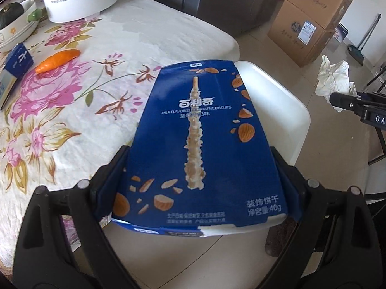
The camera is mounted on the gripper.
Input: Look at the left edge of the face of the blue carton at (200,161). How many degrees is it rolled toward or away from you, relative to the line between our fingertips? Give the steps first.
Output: Normal (right, down, forward): x=-0.12, y=-0.62, z=-0.78
Line between the fingertips: x=1.00, y=0.01, z=-0.01
Result: 7° away
